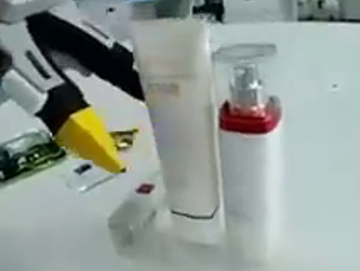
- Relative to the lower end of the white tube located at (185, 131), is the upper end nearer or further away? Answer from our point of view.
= nearer
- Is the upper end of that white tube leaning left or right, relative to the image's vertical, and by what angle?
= left by 7°
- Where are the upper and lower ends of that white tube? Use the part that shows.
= (169, 17) and (197, 245)
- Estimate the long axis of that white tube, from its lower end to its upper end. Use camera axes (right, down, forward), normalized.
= x=-0.12, y=-0.90, z=-0.42
